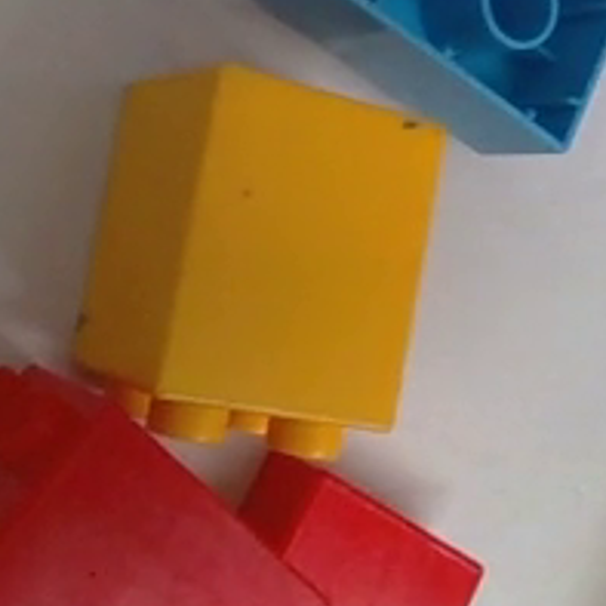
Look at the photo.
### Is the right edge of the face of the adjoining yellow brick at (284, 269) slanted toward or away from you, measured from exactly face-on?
away

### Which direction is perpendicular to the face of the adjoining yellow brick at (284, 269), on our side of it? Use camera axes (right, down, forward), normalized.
[0.46, 0.09, -0.88]

